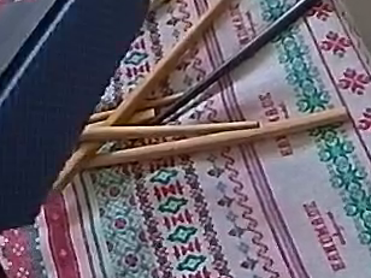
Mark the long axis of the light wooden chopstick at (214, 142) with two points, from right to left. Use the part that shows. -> (347, 112) and (80, 163)
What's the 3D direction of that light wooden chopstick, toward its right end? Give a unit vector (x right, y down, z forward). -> (0.95, -0.21, -0.22)
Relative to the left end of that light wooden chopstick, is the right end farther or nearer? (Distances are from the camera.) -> Nearer.
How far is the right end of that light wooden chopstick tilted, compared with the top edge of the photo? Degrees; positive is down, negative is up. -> -11
